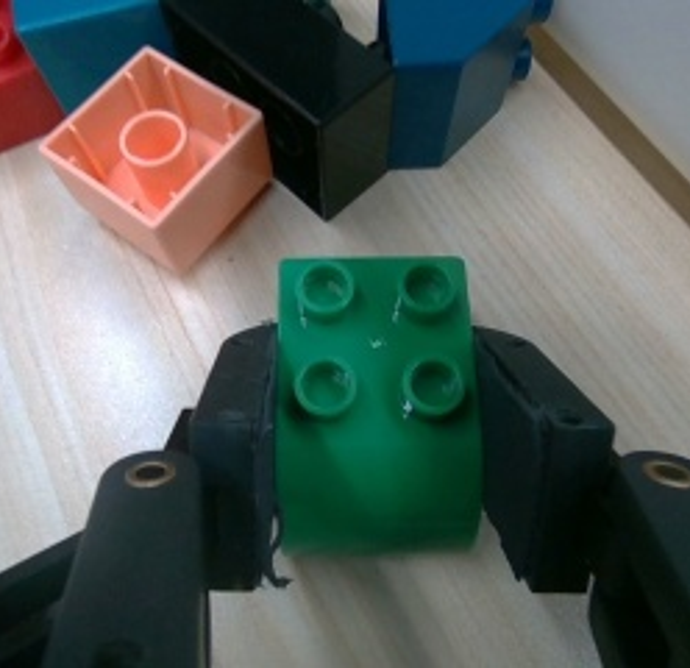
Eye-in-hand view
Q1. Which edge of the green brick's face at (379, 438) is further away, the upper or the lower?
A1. the upper edge

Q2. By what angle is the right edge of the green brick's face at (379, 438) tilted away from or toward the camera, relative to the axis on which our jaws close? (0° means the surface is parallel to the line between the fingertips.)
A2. 4 degrees toward the camera

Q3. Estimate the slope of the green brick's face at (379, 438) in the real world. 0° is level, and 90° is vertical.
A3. 1 degree

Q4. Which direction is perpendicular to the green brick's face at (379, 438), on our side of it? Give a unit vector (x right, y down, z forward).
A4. x=-0.03, y=-0.35, z=-0.94

